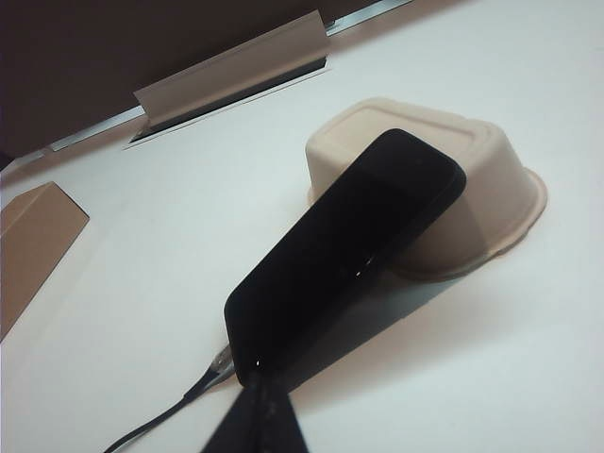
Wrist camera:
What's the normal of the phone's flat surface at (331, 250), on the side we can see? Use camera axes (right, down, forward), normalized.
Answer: [-0.66, -0.50, -0.57]
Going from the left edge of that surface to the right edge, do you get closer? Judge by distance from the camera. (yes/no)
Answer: yes
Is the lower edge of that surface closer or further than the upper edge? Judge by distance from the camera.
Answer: closer
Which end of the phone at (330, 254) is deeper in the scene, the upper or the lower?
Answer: the lower end
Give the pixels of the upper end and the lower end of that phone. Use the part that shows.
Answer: (434, 143) and (226, 367)
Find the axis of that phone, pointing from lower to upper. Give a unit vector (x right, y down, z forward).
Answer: [0.67, -0.73, -0.14]
